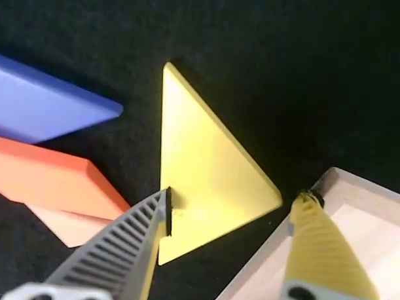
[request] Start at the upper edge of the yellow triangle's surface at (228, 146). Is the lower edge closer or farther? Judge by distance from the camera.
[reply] farther
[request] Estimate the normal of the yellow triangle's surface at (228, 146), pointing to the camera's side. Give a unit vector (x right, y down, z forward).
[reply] x=-0.01, y=0.48, z=-0.88
